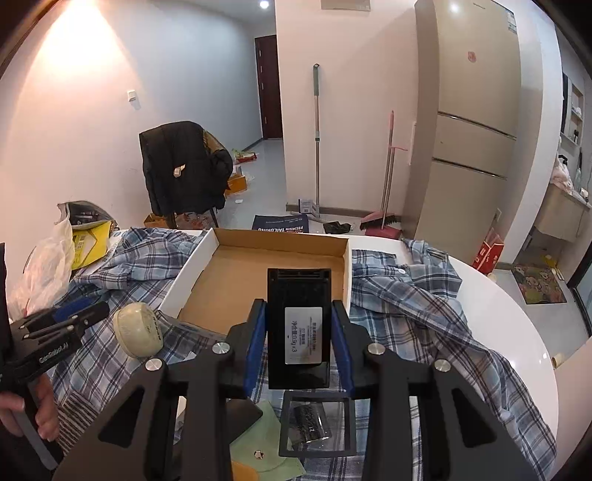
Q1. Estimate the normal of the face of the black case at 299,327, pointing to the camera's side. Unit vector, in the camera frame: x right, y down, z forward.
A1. x=0.01, y=-0.32, z=-0.95

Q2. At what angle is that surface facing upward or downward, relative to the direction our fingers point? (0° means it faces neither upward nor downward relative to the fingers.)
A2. Up by 32°.

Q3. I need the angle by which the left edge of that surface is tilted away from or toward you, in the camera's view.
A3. Toward by 2°.

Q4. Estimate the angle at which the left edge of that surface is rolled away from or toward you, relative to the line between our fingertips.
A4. 0°.

